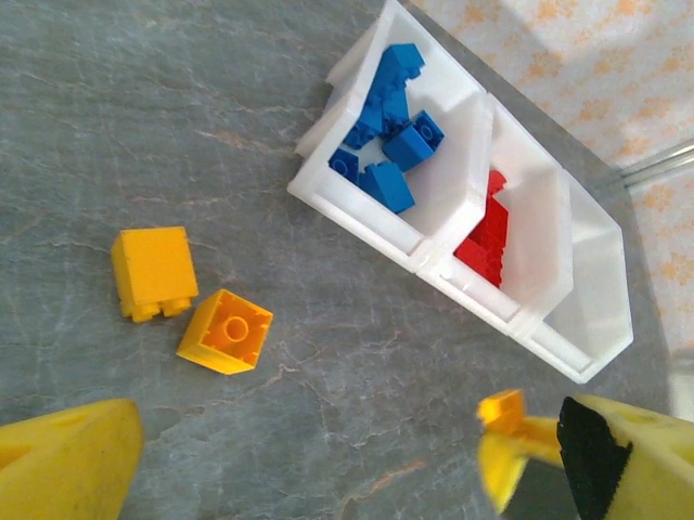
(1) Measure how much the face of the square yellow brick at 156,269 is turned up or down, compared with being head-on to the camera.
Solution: 17 degrees up
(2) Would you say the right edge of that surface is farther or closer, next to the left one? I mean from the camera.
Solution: farther
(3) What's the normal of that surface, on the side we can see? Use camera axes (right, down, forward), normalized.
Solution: (0.58, -0.30, -0.76)
